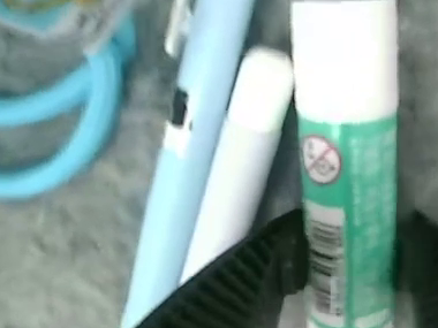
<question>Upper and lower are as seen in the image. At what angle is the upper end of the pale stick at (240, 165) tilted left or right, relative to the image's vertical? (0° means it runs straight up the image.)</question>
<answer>Right by 19 degrees</answer>
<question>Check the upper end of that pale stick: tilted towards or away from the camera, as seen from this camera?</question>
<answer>Towards</answer>
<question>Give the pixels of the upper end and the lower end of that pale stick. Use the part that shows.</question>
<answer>(279, 52) and (199, 284)</answer>
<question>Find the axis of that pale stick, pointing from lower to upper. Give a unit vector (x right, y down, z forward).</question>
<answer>(0.28, -0.88, -0.39)</answer>
